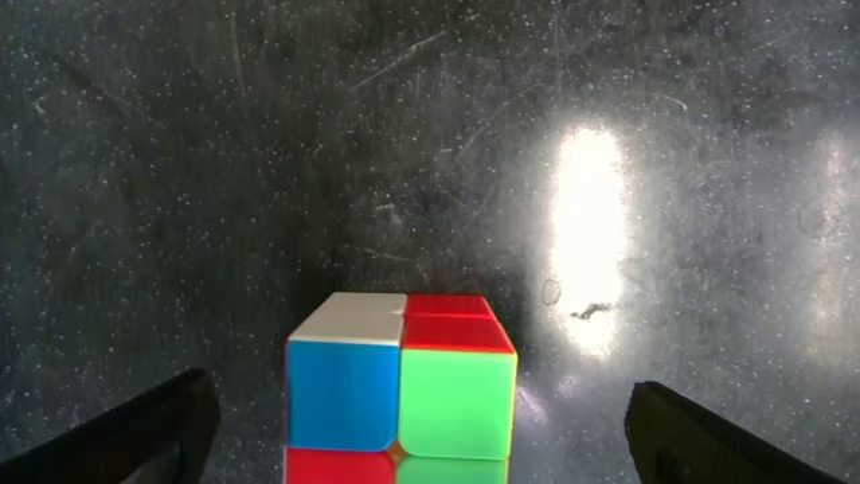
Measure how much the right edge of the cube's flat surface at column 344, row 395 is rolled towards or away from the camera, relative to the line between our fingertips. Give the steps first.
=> Normal (right, down, forward): (-0.03, 0.03, -1.00)
Line between the fingertips: (1.00, 0.02, 0.00)
Result: Towards by 1°.
